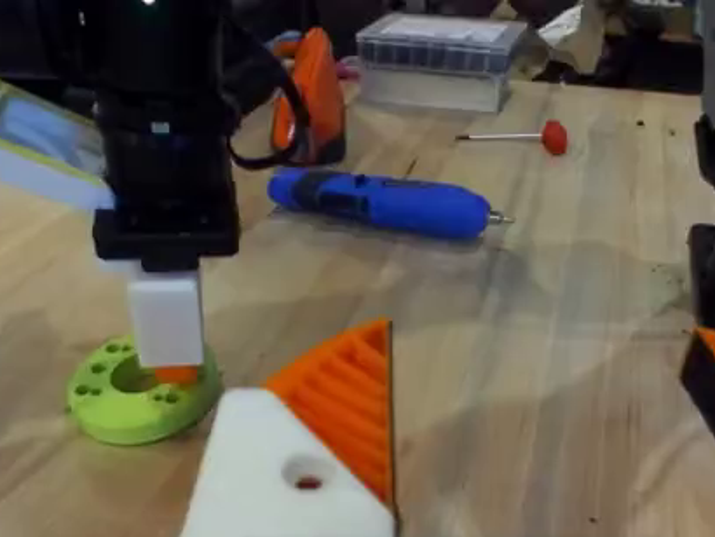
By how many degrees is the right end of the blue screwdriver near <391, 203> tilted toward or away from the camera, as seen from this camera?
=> 21 degrees toward the camera
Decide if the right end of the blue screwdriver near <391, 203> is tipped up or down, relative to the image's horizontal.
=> down
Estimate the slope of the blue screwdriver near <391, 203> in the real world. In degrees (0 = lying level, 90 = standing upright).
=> 1 degree
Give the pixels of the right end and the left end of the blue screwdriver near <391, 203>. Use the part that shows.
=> <511, 224> and <269, 182>
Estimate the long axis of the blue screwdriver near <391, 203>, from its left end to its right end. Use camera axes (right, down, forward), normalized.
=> (0.91, 0.19, -0.37)
